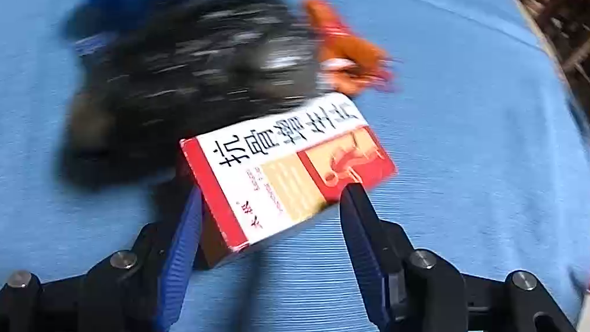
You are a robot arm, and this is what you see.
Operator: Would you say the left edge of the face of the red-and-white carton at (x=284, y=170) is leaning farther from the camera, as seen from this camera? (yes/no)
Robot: No.
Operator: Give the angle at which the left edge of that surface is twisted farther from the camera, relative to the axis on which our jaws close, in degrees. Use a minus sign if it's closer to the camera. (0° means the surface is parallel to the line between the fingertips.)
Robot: -15
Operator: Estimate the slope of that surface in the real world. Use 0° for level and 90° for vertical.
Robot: 4 degrees.
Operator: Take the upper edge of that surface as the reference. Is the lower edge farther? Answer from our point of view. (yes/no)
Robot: No.
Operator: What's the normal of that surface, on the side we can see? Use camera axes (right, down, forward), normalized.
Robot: (0.33, -0.42, -0.85)
